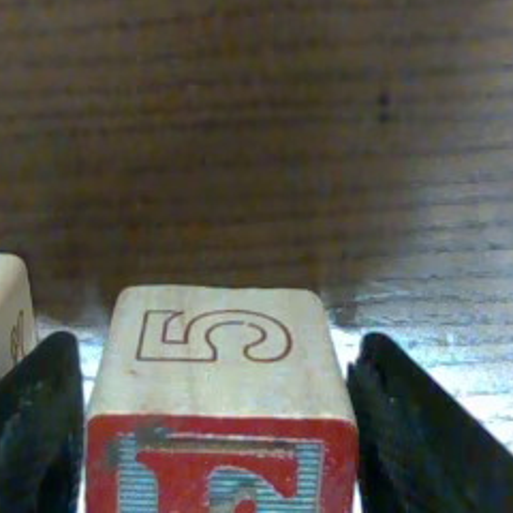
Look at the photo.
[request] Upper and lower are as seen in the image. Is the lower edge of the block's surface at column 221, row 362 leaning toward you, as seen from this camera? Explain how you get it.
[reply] Normal (right, down, forward): (0.02, -0.93, -0.38)
Result: Yes
